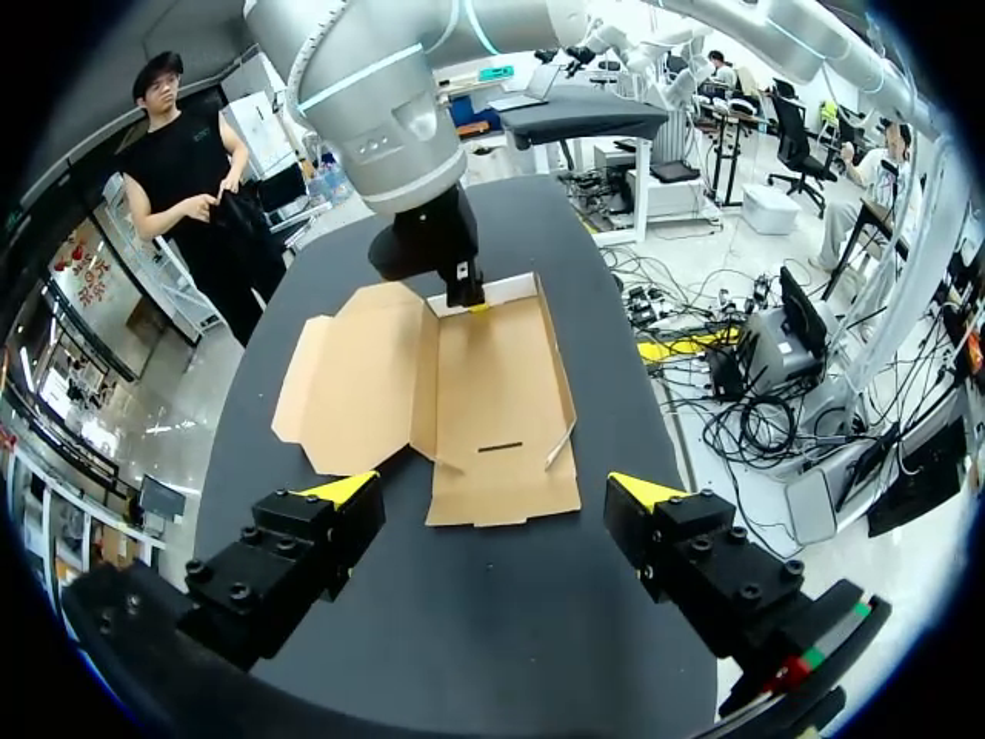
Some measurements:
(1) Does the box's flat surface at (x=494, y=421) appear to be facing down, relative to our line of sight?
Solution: no
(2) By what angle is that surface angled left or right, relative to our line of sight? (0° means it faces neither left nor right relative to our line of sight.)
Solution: 14 degrees left
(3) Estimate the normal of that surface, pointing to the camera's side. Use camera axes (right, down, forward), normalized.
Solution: [-0.22, -0.55, -0.81]
